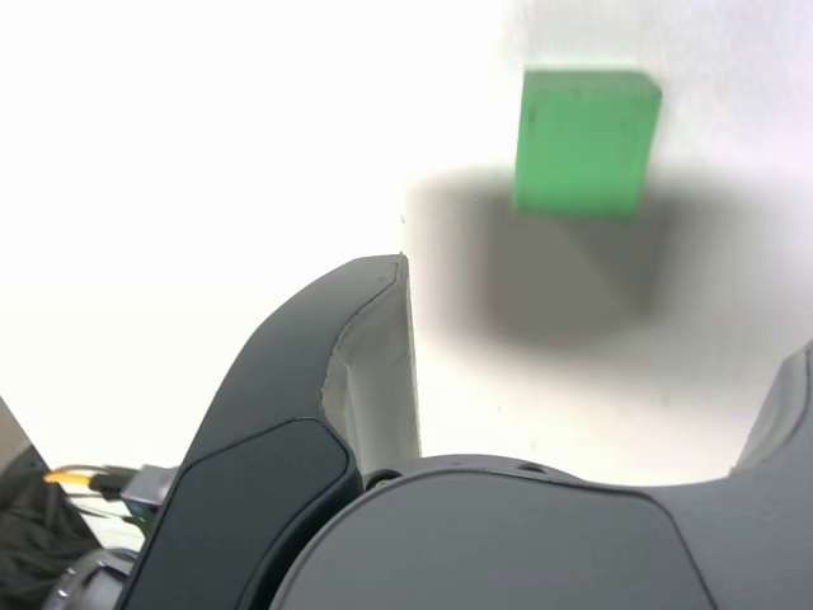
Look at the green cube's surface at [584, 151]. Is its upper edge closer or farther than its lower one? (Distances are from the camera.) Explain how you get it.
Normal (right, down, forward): (-0.20, 0.54, -0.82)
Result: Closer.

